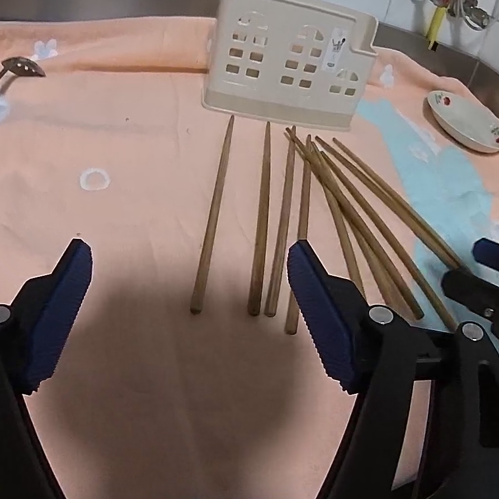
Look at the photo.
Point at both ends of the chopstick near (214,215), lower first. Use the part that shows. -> (194,314) and (231,115)
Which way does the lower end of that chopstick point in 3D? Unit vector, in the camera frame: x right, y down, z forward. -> [-0.06, 0.78, -0.62]
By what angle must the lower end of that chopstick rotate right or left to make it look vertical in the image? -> Turn it 11 deg right.
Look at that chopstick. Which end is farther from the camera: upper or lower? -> The upper end.
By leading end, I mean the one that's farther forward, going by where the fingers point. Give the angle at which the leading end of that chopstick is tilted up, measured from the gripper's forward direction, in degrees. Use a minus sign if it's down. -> 22
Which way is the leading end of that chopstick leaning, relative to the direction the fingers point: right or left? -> Right.
